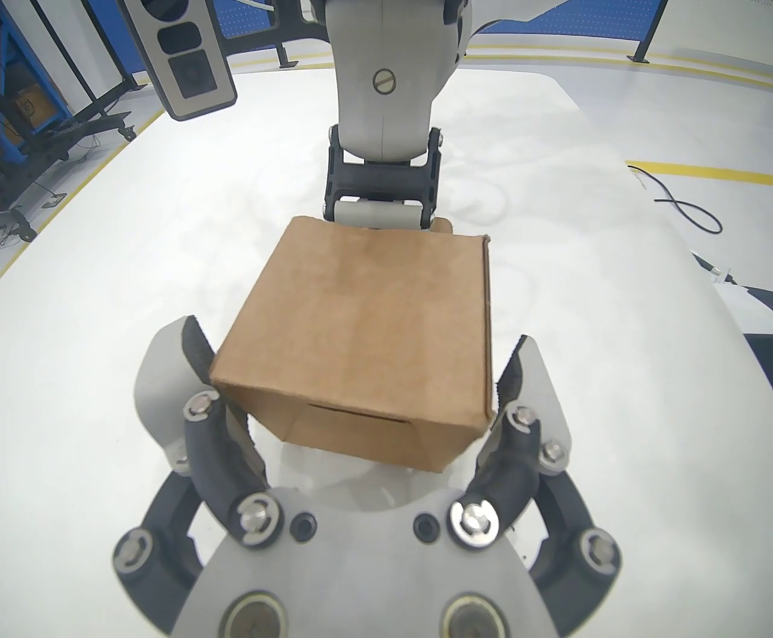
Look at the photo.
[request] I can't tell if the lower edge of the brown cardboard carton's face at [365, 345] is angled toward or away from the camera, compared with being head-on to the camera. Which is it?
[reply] Toward the camera
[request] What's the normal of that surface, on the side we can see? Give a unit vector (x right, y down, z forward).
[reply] [0.03, -0.57, -0.82]
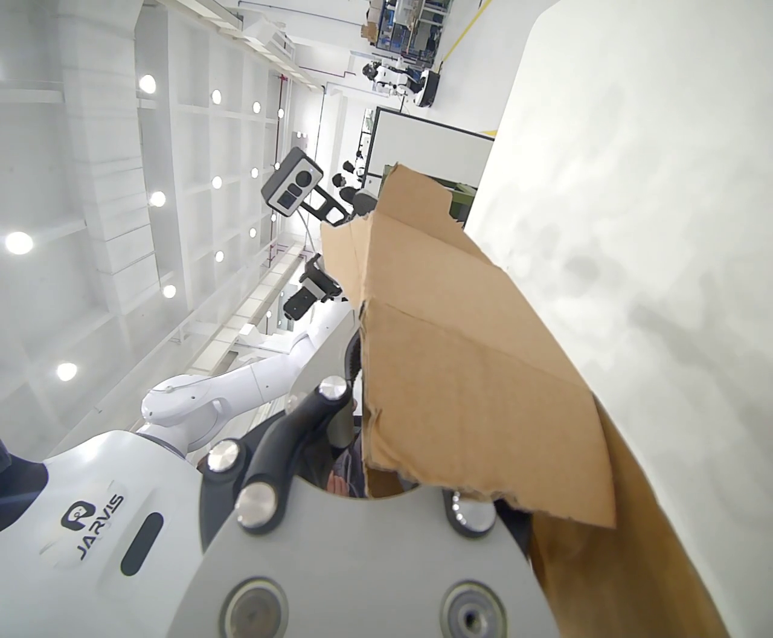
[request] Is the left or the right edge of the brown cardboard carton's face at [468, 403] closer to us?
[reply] The left edge
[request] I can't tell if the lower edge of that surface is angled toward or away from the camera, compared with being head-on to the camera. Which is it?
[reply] Toward the camera
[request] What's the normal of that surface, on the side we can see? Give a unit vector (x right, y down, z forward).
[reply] [0.36, -0.58, -0.73]
